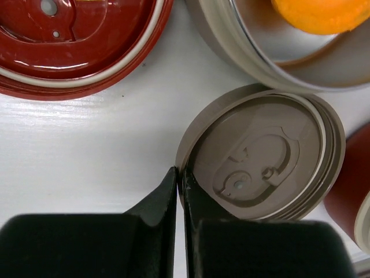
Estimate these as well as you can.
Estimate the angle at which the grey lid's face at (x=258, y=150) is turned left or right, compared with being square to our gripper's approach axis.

right by 9°

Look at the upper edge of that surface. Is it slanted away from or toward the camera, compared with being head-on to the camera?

toward the camera

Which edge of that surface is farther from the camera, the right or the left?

the right edge

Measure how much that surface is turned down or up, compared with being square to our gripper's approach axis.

up by 23°

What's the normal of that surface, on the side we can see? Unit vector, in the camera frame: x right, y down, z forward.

[0.15, 0.45, -0.88]

